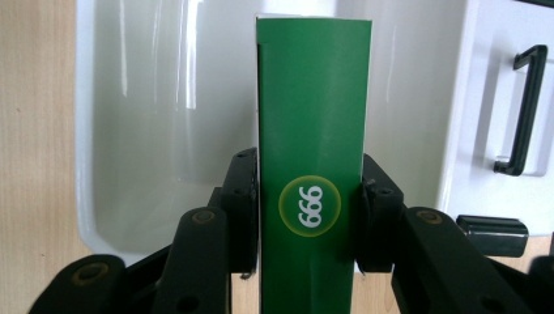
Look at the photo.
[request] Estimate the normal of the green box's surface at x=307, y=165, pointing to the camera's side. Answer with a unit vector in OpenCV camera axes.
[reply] [0.00, 0.17, -0.98]
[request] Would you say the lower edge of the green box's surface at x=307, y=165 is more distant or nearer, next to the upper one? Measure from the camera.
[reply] More distant.
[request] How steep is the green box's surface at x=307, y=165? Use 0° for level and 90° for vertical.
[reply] 7°.
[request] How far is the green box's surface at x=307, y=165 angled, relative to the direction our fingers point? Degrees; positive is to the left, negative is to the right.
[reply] 0
